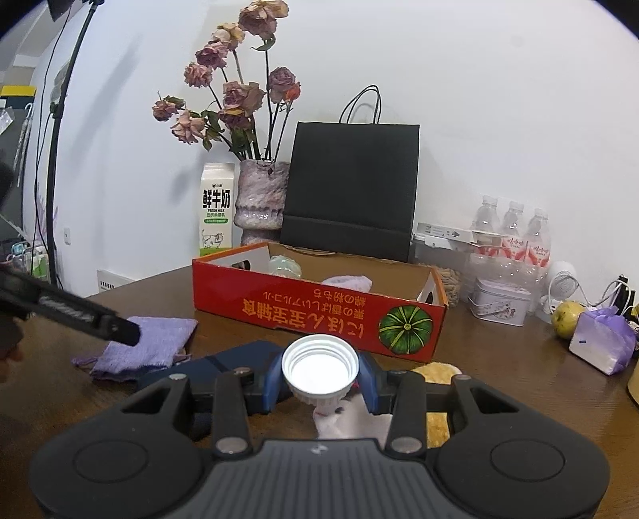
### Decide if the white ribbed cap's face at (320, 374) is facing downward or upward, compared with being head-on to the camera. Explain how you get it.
Normal (right, down, forward): x=0.07, y=-0.88, z=-0.46
Result: upward

